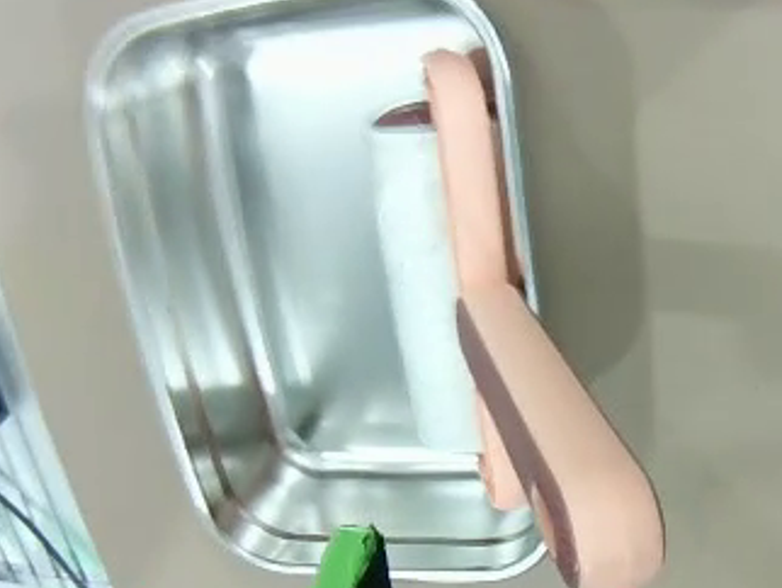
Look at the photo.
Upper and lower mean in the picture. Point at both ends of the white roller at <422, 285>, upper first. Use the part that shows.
<396, 112> and <454, 457>

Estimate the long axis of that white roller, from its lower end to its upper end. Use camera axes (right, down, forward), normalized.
[-0.18, -0.92, -0.35]

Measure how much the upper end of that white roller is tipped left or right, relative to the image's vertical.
Left by 10°

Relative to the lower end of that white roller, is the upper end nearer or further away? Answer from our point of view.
Nearer

